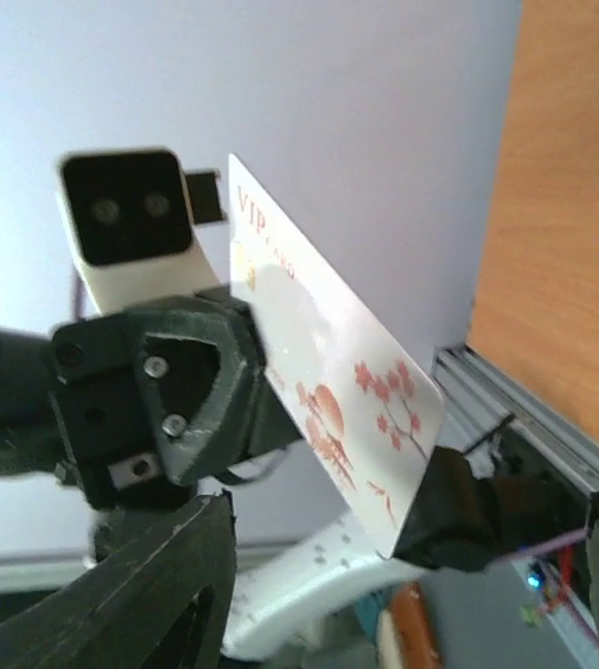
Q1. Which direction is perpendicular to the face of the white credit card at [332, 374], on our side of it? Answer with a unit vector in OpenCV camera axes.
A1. x=-0.89, y=0.24, z=-0.37

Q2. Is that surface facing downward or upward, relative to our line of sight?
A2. down

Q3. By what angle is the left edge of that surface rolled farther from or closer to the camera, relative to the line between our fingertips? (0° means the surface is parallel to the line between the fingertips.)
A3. 53° farther

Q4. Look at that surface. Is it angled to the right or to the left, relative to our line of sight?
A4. left

